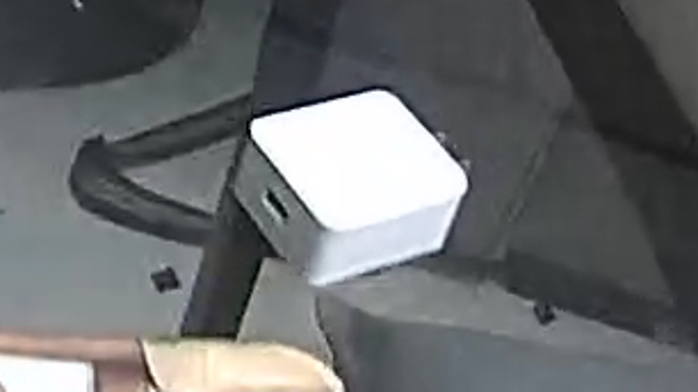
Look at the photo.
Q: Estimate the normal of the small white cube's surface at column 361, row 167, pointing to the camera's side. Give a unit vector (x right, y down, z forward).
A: (0.27, -0.71, -0.65)
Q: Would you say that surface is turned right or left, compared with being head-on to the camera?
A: right
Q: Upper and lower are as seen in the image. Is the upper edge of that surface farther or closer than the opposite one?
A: farther
